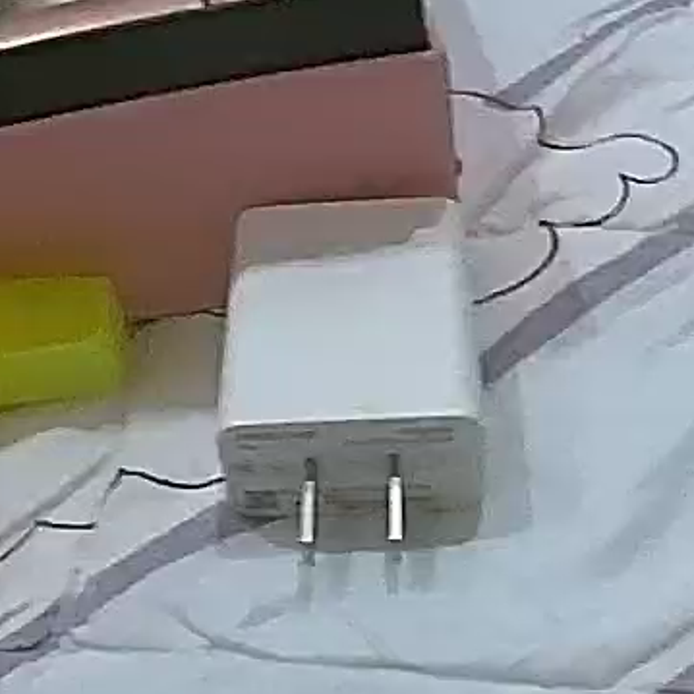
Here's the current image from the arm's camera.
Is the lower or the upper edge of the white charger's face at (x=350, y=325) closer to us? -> lower
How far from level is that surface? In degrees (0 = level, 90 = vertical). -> 1°
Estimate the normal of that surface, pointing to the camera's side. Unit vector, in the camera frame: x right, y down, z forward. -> (-0.11, -0.69, -0.72)
